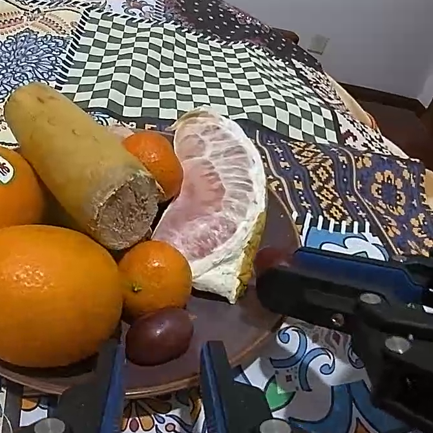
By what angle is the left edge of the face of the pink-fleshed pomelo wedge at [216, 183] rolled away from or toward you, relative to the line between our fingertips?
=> 6° away from me
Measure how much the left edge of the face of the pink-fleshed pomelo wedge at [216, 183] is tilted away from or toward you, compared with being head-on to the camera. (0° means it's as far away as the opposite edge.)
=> 1° toward me
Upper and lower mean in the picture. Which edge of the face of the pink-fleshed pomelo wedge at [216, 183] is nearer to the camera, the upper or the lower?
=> The lower edge
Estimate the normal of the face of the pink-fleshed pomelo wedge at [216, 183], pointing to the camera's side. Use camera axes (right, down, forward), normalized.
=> (0.02, -0.59, -0.81)
